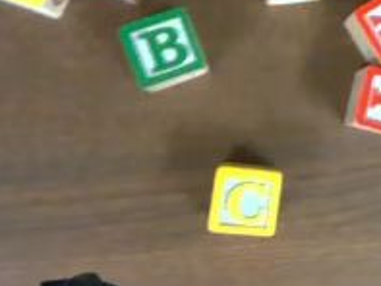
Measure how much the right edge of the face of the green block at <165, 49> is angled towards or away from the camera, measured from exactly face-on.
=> 6° towards the camera.
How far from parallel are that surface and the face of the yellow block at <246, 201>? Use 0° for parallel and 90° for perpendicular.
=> 1°.
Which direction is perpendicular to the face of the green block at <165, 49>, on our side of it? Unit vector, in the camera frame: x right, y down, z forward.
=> (-0.08, 0.03, -1.00)
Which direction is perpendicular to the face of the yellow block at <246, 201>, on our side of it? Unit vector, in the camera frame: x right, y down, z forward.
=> (-0.09, 0.03, -1.00)
